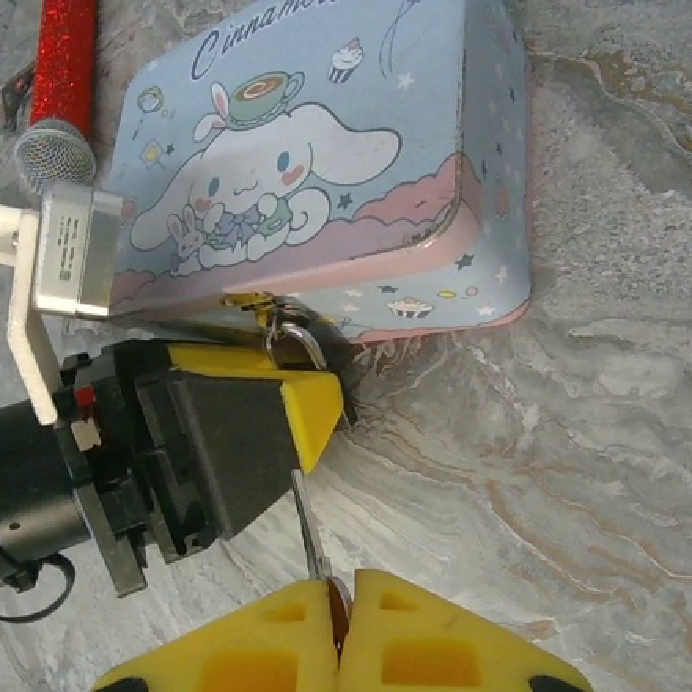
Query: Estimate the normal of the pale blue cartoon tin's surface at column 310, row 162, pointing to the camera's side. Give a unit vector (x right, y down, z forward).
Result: x=-0.55, y=-0.27, z=-0.79
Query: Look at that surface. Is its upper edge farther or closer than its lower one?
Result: Farther.
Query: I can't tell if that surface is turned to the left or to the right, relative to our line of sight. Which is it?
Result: Left.
